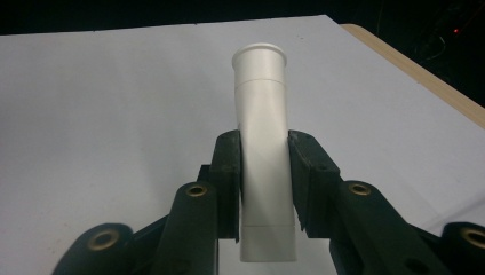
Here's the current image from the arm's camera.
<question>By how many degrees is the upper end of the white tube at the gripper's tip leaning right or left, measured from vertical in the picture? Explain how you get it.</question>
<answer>Ends: upper (254,43); lower (272,262)
Result: 5 degrees left.</answer>
